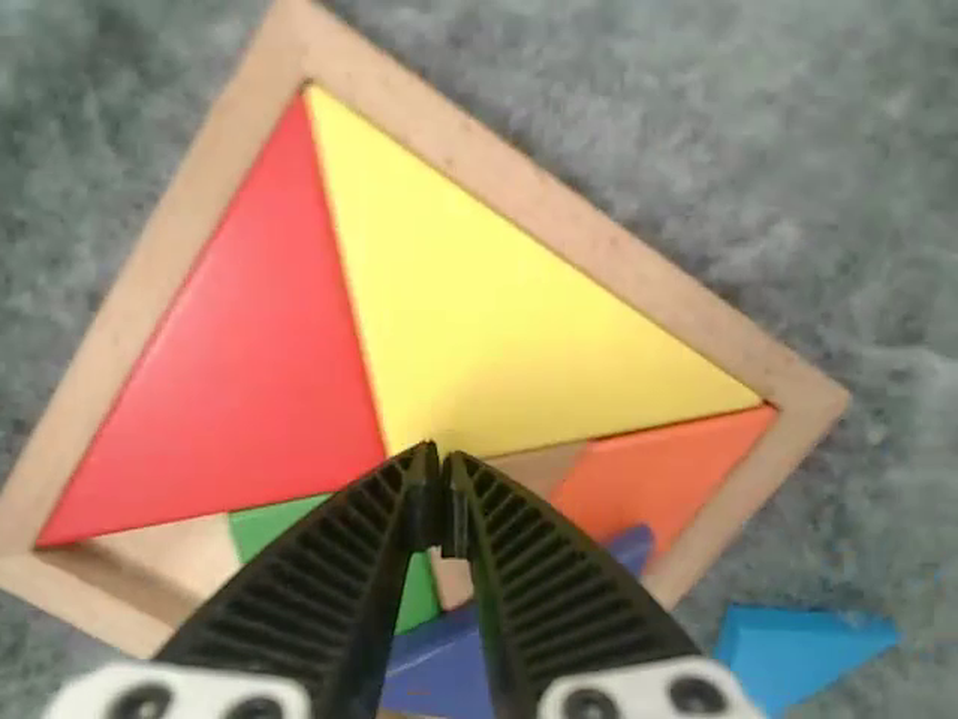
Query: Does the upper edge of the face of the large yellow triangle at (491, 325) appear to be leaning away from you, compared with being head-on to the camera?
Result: nope
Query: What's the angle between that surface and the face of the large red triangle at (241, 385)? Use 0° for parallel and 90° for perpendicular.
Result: 1°
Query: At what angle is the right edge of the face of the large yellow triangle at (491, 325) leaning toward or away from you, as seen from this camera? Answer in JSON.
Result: {"direction": "away", "degrees": 1}
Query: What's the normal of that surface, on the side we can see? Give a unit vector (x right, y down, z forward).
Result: [-0.01, 0.27, -0.96]
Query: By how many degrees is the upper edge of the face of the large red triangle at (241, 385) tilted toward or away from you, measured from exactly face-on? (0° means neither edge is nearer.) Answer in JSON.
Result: {"direction": "toward", "degrees": 19}
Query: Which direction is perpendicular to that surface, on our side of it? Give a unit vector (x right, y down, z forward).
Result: [0.00, 0.27, -0.96]
